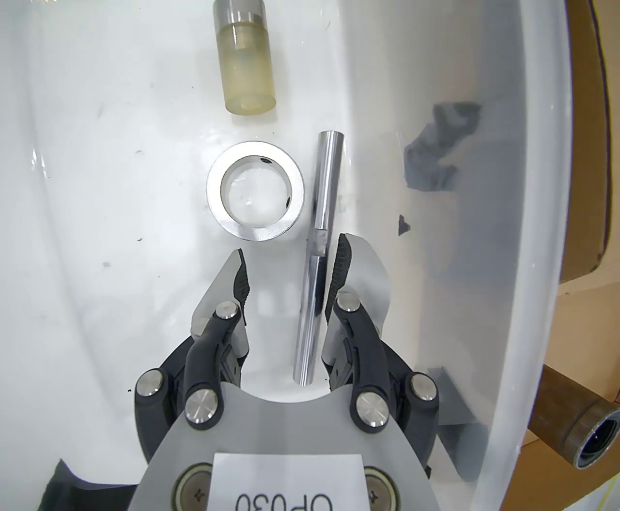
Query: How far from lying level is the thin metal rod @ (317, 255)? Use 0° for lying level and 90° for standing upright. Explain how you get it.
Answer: Ends: upper (331, 131); lower (300, 385)
Axis, lower to upper (right, down, forward): [0.11, -0.97, -0.20]
Up: [0.16, 0.22, -0.96]
Result: 0 degrees
